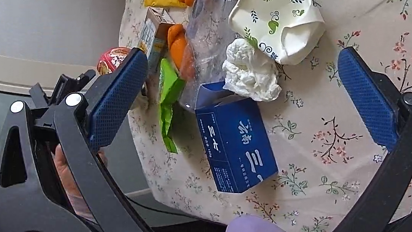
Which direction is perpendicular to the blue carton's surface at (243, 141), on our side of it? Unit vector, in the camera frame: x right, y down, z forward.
x=0.42, y=-0.03, z=-0.91
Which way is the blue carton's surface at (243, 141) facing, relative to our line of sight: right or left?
right
